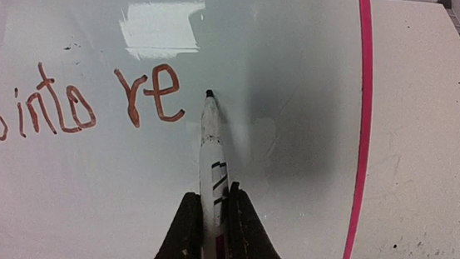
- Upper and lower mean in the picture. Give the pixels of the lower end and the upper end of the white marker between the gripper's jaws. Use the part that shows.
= x=216, y=258 and x=210, y=90
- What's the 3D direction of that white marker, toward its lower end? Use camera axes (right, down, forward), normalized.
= [0.07, 0.56, -0.83]
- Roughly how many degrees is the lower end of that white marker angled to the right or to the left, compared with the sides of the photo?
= Right by 2°.
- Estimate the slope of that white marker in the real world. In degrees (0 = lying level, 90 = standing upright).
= 27°.
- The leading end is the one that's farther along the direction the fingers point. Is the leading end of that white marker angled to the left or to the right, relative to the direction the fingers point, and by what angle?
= Left by 1°.
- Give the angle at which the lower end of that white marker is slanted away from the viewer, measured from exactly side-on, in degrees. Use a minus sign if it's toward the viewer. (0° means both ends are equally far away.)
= -53
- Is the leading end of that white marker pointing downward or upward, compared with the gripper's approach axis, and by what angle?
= Down by 6°.
